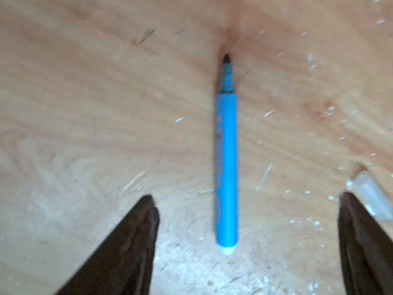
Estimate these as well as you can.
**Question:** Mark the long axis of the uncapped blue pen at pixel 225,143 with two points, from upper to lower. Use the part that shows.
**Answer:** 225,54 and 226,249

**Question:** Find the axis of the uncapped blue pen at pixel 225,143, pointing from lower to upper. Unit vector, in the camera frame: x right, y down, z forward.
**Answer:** [-0.02, -0.98, -0.19]

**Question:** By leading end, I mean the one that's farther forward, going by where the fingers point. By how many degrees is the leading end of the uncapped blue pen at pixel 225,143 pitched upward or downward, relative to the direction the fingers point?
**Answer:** 57 deg upward

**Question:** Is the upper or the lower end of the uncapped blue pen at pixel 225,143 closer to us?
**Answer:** the upper end

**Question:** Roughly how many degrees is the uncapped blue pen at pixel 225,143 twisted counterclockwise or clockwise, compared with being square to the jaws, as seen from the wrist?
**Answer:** 1 deg counterclockwise

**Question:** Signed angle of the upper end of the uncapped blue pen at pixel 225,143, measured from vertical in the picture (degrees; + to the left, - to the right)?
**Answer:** 0

